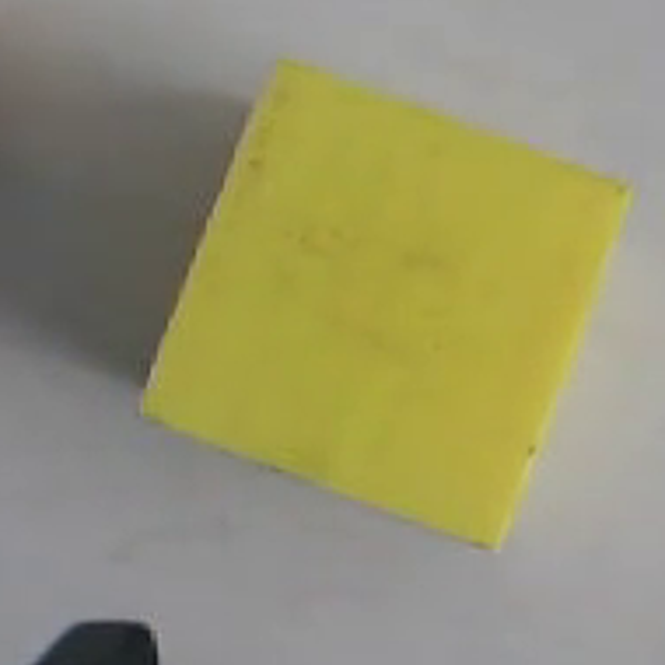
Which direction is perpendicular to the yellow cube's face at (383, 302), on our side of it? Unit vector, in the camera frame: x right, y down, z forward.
(-0.11, -0.05, -0.99)
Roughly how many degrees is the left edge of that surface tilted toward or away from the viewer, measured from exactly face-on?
4 deg away
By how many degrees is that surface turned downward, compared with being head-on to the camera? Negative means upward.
-4
